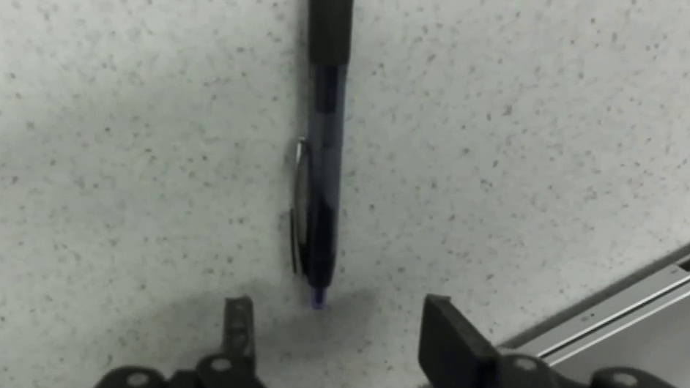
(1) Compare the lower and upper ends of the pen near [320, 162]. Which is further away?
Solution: Lower
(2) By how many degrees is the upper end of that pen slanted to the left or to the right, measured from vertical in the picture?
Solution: 4 degrees right
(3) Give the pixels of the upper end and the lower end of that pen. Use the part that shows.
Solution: [331, 0] and [310, 308]
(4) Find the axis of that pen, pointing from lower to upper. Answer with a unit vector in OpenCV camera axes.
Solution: (0.08, -0.93, -0.37)
